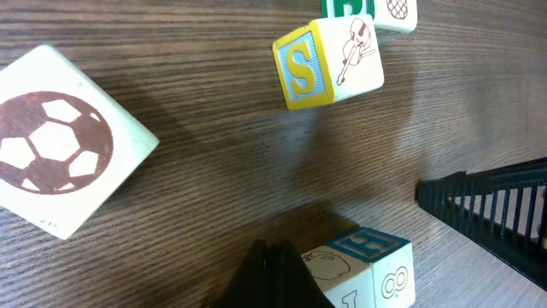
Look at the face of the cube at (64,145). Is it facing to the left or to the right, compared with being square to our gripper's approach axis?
Right

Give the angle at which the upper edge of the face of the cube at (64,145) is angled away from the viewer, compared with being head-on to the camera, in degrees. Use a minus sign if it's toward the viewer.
0

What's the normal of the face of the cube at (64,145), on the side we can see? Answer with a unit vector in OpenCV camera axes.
[0.53, 0.02, -0.85]

